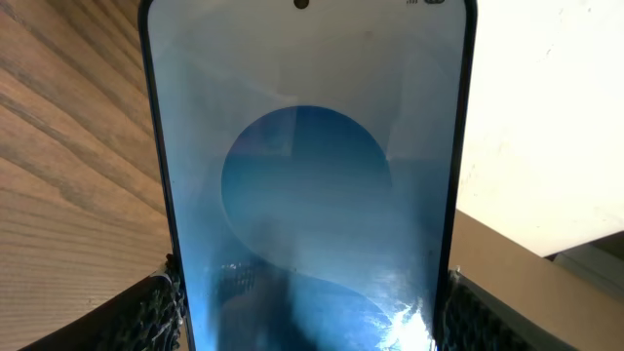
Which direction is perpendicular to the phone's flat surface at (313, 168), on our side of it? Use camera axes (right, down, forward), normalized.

(-0.05, 0.30, -0.95)

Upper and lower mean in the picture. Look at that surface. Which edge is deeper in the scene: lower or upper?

Lower.

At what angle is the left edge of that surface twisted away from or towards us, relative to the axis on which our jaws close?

Away by 2 degrees.

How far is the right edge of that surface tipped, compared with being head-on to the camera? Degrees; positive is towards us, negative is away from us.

3

